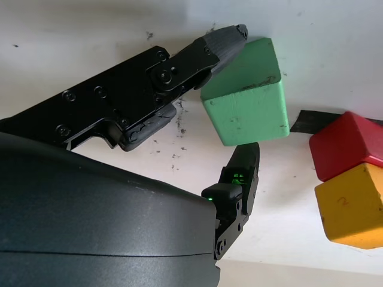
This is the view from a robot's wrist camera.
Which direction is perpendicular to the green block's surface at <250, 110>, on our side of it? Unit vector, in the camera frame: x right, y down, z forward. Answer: x=-0.09, y=0.78, z=-0.62
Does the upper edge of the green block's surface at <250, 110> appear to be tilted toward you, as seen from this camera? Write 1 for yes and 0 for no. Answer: 1
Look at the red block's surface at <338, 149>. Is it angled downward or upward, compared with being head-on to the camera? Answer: Upward.
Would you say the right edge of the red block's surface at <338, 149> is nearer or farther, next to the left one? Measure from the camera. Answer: Nearer.
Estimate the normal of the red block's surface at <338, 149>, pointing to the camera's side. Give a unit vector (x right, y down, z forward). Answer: x=-0.92, y=-0.29, z=-0.25
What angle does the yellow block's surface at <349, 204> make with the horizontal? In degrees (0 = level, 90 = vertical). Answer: 87°.
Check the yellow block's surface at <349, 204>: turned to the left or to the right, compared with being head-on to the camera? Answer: To the left.
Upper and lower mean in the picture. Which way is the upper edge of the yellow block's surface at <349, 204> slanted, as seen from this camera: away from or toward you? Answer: Away from me.
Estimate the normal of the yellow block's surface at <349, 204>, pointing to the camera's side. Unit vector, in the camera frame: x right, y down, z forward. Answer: x=-0.93, y=-0.25, z=-0.27
